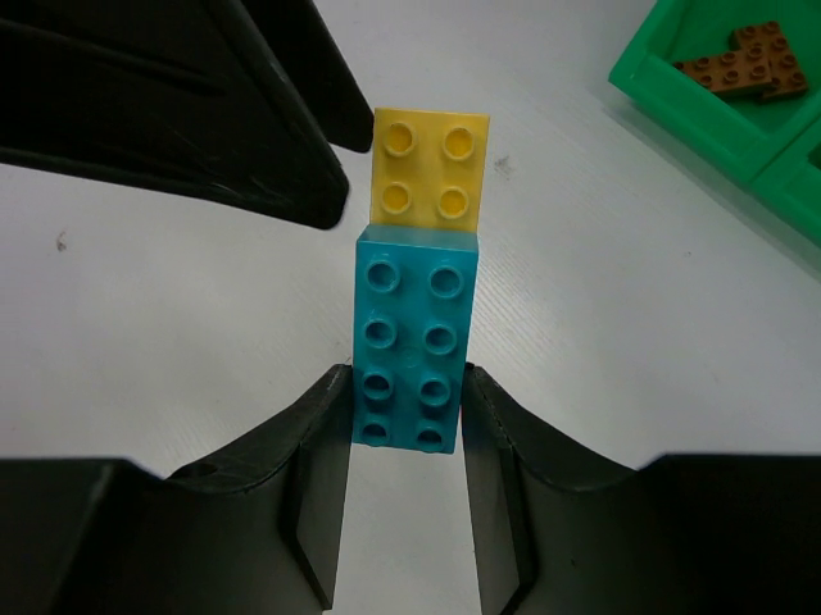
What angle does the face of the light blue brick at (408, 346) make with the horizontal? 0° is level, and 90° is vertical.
38 deg
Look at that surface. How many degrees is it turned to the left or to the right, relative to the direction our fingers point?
6 deg left
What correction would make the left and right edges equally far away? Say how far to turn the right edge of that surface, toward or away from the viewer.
turn it 7 deg away from the viewer
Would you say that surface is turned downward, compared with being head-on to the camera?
yep
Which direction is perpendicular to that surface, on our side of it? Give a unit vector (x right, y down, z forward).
[-0.10, 0.34, -0.93]
